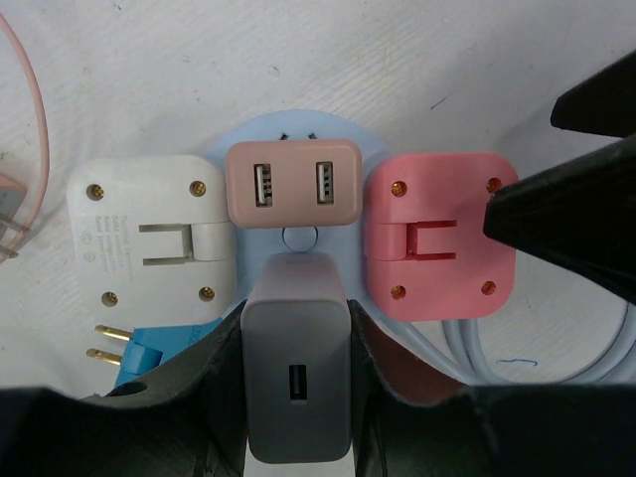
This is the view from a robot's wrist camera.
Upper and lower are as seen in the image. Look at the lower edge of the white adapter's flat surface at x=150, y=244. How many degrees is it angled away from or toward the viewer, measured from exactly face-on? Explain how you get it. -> Normal (right, down, forward): x=0.08, y=0.17, z=-0.98
Result: 11° away.
